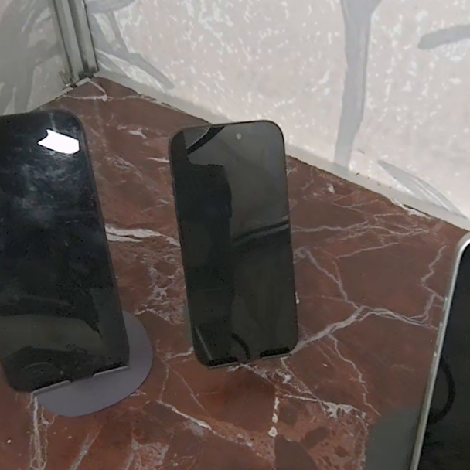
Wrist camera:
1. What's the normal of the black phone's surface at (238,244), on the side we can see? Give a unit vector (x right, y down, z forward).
[0.11, 0.20, -0.97]
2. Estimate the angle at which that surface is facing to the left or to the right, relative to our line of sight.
right by 7°
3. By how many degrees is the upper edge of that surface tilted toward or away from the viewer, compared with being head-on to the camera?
toward by 13°
